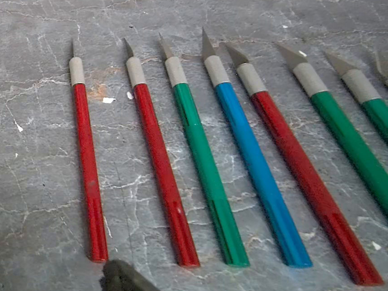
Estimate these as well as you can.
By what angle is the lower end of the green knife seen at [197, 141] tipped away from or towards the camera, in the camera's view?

towards the camera by 28 degrees

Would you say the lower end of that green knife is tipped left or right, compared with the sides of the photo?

right

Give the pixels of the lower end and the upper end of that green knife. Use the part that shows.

[239, 266] and [162, 34]

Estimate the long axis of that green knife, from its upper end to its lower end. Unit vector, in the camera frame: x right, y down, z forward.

(0.22, 0.87, -0.44)

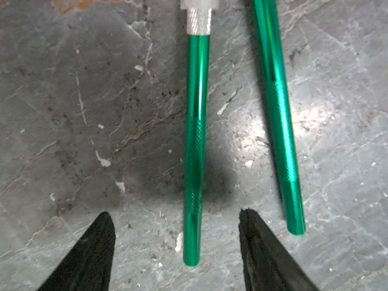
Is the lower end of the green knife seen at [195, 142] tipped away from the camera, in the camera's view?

yes

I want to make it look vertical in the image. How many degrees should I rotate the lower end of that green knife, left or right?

turn it right by 2 degrees

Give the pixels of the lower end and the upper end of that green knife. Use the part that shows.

[191, 266] and [199, 35]

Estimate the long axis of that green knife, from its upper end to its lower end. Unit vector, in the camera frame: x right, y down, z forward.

(-0.04, 0.87, 0.49)

